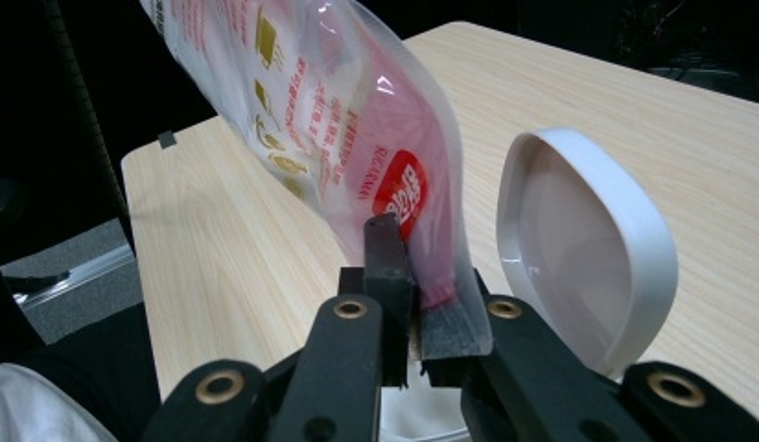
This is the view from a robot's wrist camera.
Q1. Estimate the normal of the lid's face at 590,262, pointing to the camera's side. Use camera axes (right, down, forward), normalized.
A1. x=-0.99, y=0.17, z=-0.01

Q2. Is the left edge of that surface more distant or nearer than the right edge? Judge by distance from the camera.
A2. more distant

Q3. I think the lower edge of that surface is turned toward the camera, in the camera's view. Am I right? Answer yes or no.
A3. no

